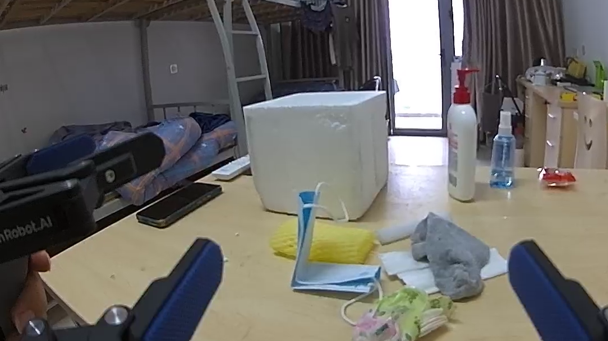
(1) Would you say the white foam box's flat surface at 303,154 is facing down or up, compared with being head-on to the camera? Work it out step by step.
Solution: Normal (right, down, forward): x=-0.43, y=0.32, z=-0.85
Result: down
